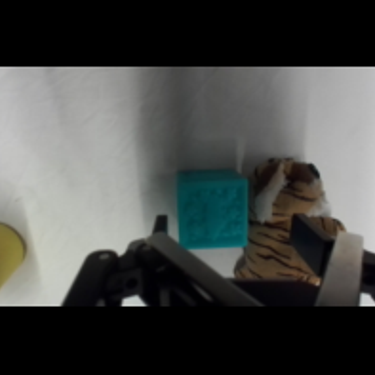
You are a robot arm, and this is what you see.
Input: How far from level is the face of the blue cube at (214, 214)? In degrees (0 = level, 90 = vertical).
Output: 1°
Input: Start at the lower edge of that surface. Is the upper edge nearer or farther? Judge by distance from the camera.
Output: nearer
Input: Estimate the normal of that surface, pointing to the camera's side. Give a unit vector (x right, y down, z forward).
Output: (0.02, 0.18, -0.98)
